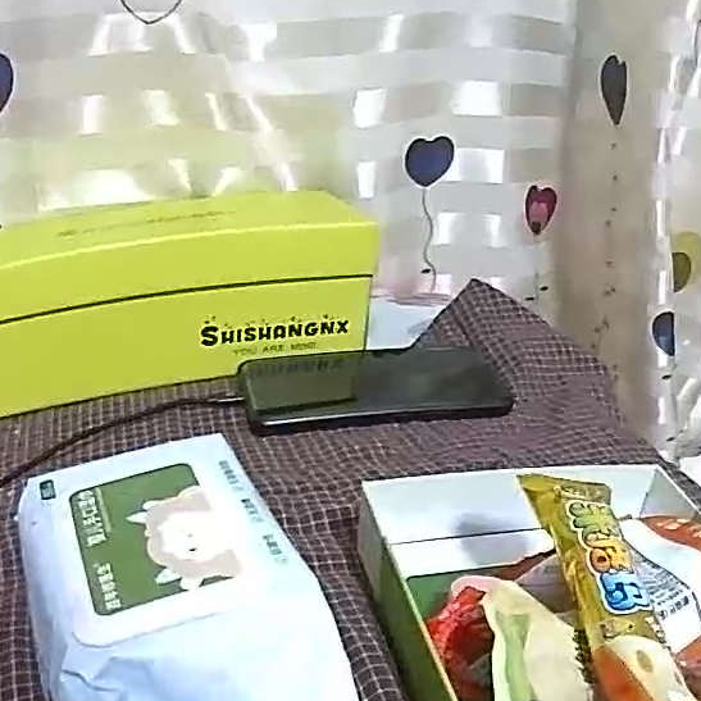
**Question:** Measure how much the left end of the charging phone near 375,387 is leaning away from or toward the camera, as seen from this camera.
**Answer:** 19° toward

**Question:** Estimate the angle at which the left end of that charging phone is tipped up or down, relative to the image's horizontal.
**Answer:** 5° down

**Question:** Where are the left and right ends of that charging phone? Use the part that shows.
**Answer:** 239,403 and 513,378

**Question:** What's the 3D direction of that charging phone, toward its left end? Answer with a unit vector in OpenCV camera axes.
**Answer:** [-0.95, 0.06, -0.30]

